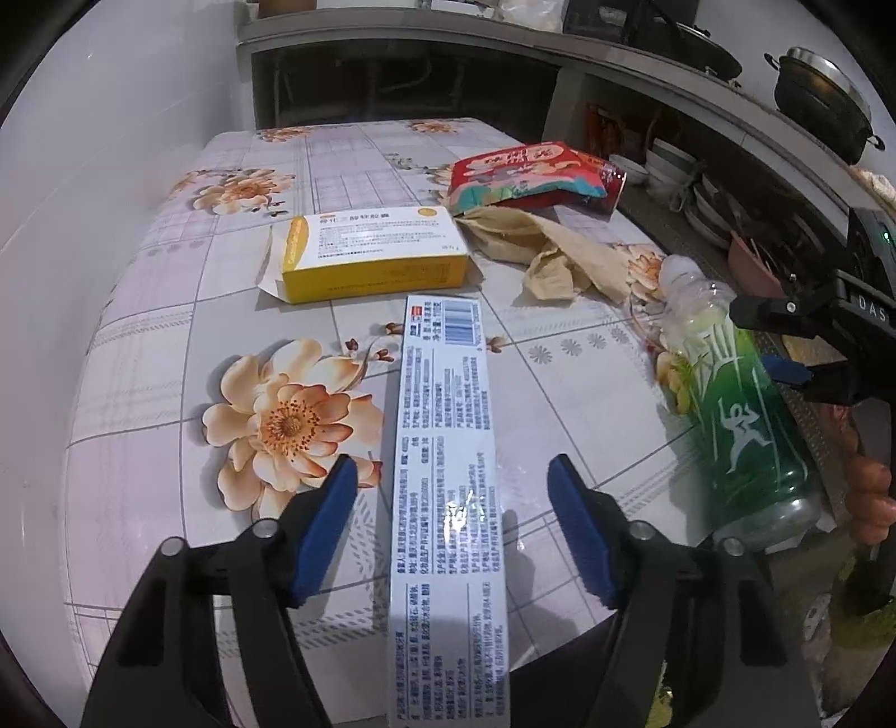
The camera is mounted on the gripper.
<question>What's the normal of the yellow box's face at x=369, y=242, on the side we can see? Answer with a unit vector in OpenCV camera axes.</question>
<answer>[0.13, -0.58, -0.80]</answer>
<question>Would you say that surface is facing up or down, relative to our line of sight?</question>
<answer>up</answer>
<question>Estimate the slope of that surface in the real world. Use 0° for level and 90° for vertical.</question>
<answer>2 deg</answer>
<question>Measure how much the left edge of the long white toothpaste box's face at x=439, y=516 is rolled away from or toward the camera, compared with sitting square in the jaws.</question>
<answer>7 deg toward</answer>
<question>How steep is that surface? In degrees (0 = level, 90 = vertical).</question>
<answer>0 deg</answer>
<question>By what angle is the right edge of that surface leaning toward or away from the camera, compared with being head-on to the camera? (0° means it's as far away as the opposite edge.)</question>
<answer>6 deg away</answer>
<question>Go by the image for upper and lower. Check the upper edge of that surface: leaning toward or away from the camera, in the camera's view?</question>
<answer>away</answer>
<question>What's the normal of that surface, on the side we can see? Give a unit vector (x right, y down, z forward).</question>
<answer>[0.13, -0.61, -0.78]</answer>
